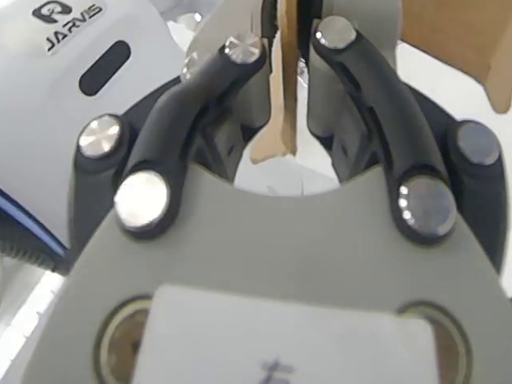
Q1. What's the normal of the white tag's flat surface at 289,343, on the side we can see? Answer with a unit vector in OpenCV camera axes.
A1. x=-0.04, y=-0.46, z=-0.89

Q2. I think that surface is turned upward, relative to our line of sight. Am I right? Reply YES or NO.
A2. YES

